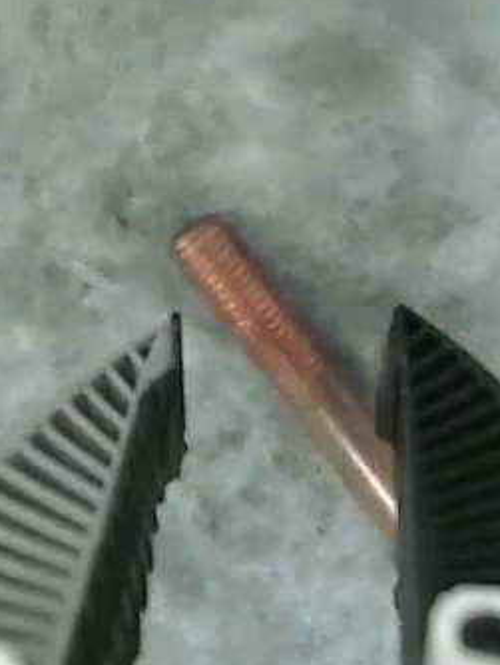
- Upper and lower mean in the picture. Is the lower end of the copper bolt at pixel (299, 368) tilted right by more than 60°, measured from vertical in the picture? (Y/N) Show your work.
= Ends: lower (409, 522); upper (194, 223)
Result: N
